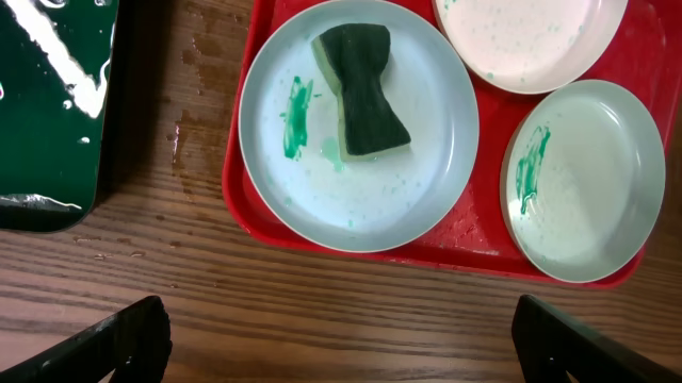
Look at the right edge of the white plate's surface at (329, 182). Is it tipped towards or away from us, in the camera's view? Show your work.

Normal (right, down, forward): [0.26, 0.09, -0.96]
Result: Away.

